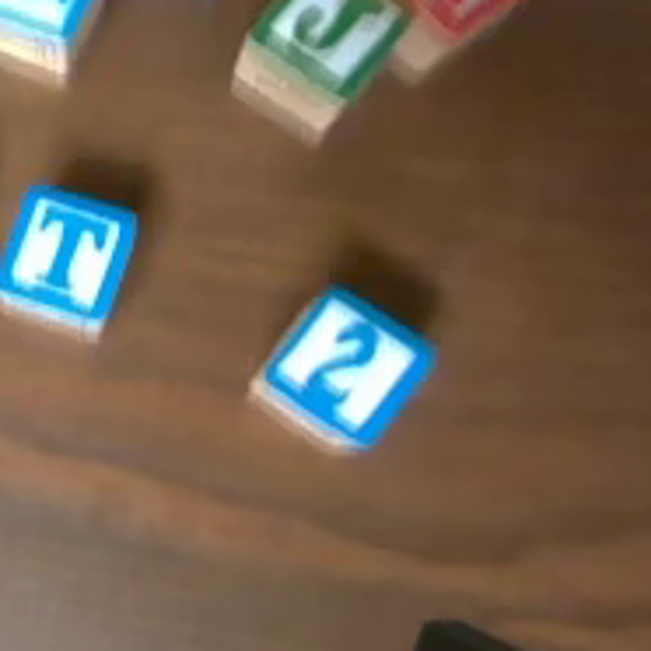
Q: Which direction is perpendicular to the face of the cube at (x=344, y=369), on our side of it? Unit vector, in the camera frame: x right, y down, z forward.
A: (0.16, -0.11, -0.98)
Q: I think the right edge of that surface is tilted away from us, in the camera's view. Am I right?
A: yes
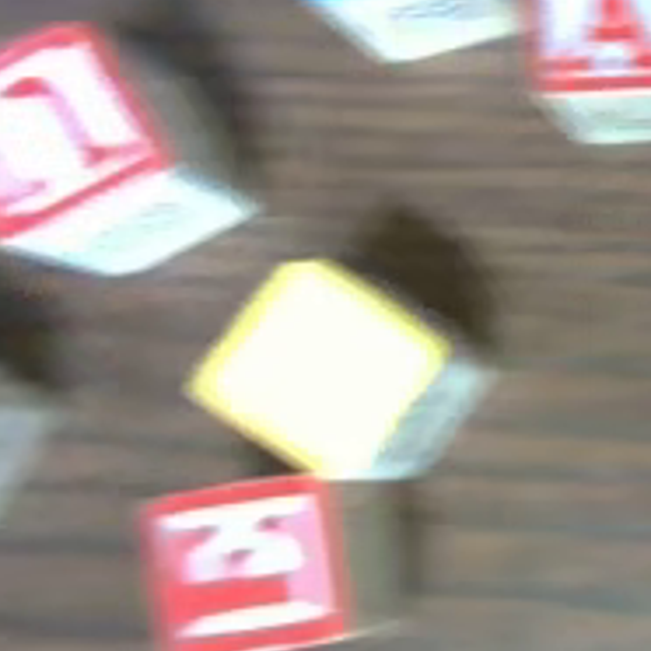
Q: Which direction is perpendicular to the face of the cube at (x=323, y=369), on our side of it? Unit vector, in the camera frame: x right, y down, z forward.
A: (-0.41, -0.11, -0.90)
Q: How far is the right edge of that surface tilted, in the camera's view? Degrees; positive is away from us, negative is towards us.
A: -25
